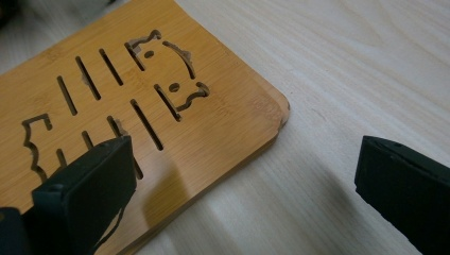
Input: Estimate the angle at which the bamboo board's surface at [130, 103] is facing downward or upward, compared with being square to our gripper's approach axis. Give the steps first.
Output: Normal (right, down, forward): [-0.13, -0.40, -0.91]
Fingers: [-0.01, -0.31, 0.95]
Result: Upward by 42°
